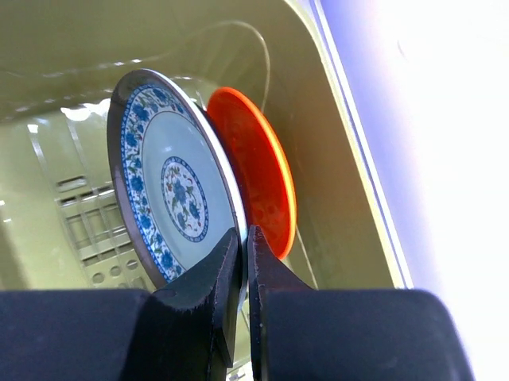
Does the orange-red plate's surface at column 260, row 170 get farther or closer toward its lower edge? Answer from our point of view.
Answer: farther
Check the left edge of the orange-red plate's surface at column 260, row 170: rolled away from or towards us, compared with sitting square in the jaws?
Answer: away
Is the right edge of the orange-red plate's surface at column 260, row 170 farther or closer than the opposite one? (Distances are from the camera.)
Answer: closer
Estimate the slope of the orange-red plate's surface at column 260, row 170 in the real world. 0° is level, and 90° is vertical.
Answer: 88 deg
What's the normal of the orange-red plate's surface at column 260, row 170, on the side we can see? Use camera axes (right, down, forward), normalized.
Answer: (-0.86, 0.30, -0.42)
